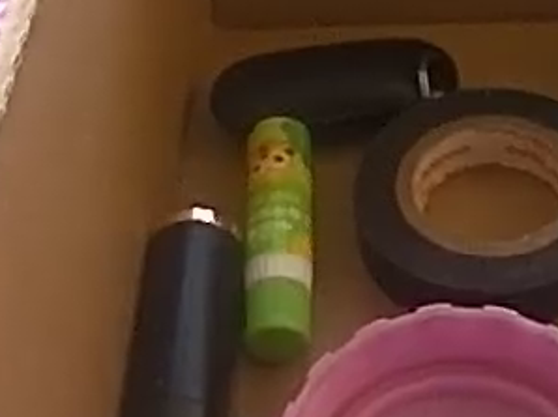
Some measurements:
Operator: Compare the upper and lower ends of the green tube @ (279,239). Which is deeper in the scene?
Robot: The upper end
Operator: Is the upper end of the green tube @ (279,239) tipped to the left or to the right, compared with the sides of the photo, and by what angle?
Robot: 0°
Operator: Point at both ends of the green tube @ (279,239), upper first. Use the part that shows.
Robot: (280,116) and (278,361)
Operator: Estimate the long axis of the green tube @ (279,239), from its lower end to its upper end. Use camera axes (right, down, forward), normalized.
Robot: [0.01, -0.79, 0.62]
